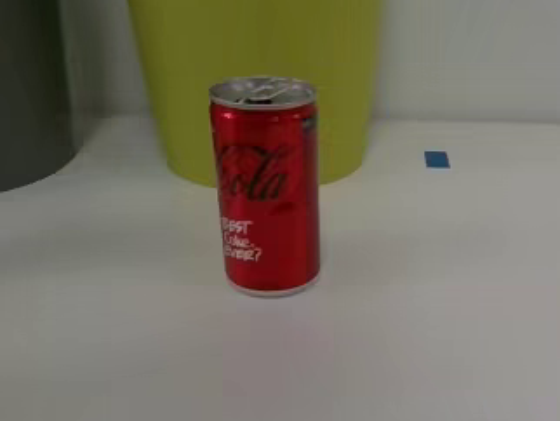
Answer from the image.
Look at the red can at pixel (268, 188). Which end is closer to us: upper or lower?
The upper end.
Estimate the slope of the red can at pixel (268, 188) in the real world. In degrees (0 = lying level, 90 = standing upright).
88°.
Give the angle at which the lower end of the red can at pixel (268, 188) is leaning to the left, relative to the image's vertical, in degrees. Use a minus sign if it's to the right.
-6
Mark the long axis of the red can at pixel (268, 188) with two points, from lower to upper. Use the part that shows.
(278, 293) and (258, 78)
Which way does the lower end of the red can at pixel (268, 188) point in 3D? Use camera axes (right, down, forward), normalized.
(0.07, 0.90, 0.43)
